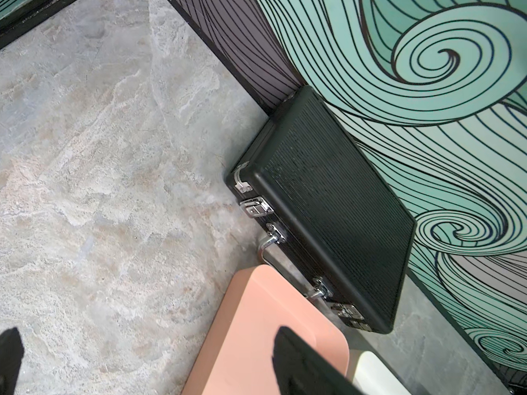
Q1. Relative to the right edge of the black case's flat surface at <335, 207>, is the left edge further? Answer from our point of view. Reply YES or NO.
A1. NO

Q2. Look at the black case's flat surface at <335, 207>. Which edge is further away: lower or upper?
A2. the upper edge

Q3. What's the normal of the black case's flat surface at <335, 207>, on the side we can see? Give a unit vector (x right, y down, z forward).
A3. [0.70, -0.21, -0.68]

